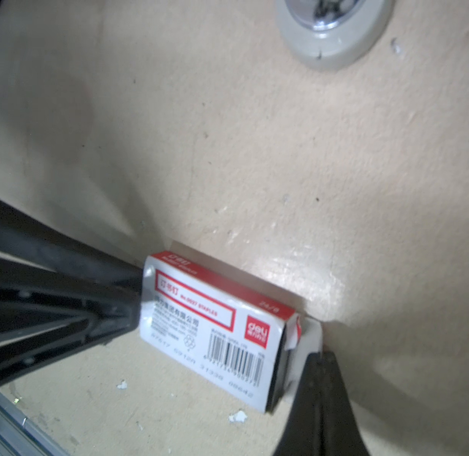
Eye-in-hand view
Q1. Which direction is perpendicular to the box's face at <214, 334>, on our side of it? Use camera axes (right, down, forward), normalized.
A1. x=-0.63, y=0.10, z=-0.77

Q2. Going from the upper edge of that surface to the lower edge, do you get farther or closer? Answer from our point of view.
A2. Farther.

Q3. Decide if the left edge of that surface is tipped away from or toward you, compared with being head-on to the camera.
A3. Away from me.

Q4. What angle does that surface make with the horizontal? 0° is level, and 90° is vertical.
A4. 3 degrees.

